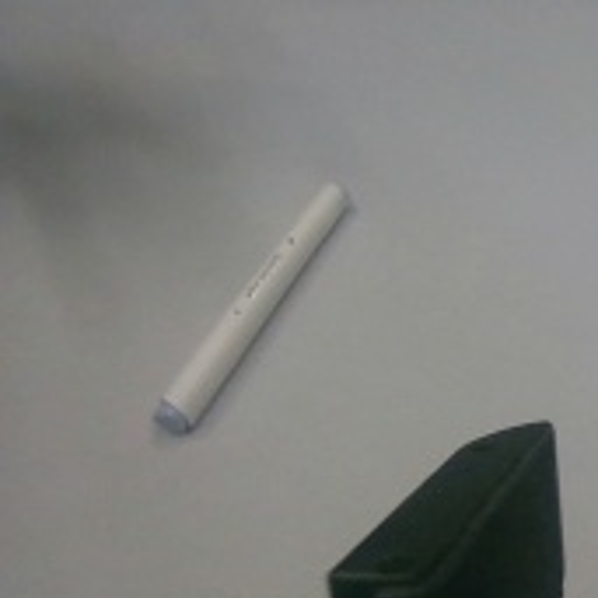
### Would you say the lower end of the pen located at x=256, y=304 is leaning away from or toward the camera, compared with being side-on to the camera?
toward

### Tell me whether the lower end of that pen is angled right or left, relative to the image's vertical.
left

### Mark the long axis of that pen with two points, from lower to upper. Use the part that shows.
x=165, y=429 and x=342, y=188

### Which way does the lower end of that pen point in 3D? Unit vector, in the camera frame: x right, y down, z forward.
x=-0.40, y=0.65, z=-0.65

